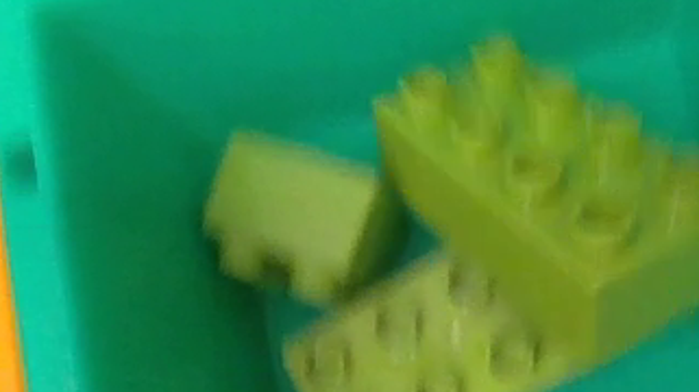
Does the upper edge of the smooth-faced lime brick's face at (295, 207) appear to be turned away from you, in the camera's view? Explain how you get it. Normal (right, down, forward): (-0.25, -0.25, -0.94)
Result: yes
